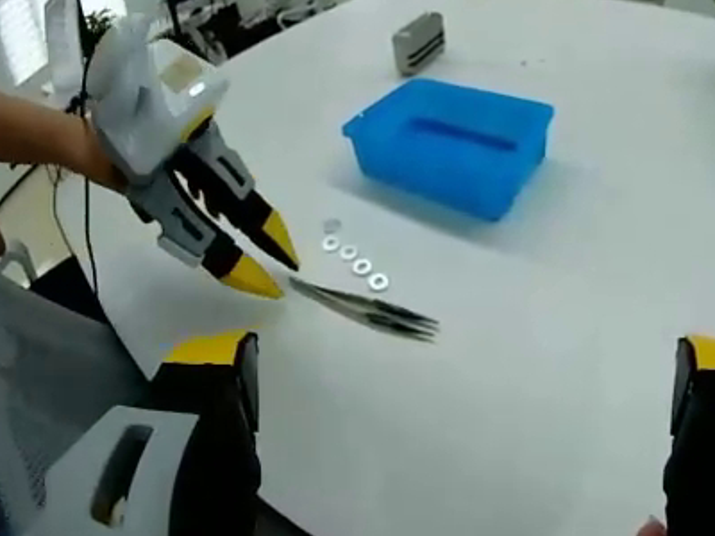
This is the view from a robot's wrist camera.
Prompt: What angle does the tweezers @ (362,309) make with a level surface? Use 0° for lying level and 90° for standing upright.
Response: 0 deg

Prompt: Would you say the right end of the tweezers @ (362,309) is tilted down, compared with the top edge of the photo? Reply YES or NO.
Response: YES

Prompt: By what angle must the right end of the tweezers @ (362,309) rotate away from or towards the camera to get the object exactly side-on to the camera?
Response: turn it away from the camera by 27 deg

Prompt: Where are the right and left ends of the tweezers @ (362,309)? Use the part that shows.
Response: (438,332) and (287,281)

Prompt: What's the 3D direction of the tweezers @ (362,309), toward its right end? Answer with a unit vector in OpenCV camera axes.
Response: [0.84, 0.24, -0.48]

